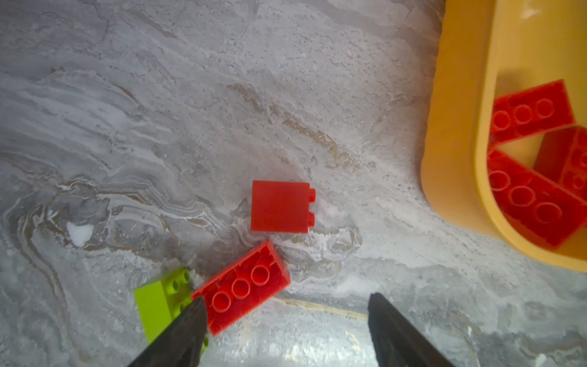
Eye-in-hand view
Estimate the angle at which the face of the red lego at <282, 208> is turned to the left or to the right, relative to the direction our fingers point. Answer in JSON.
{"direction": "right", "degrees": 1}

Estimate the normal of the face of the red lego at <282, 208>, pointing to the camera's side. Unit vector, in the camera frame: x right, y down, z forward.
[0.03, -0.06, -1.00]

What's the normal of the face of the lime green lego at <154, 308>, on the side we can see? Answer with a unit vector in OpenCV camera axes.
[0.02, -0.07, -1.00]

